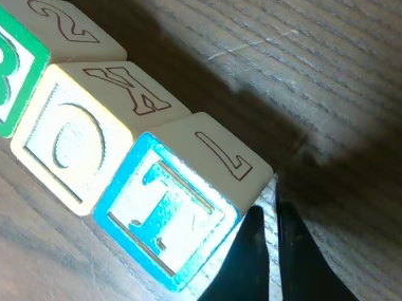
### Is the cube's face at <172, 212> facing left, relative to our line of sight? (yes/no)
yes

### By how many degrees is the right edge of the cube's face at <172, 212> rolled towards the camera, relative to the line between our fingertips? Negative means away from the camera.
13

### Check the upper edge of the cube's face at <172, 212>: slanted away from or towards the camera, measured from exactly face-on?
towards

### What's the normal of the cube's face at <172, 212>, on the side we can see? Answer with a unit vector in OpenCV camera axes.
(-0.40, 0.21, -0.89)

